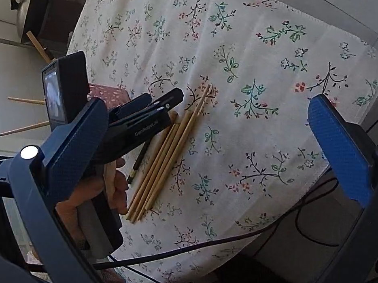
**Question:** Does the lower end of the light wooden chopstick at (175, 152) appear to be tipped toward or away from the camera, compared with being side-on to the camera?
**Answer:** away

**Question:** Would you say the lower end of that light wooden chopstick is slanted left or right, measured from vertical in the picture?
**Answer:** left

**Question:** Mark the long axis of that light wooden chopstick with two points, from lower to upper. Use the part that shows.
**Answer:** (141, 217) and (209, 85)

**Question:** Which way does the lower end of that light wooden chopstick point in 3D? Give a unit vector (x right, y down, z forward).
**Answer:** x=-0.40, y=0.78, z=0.47

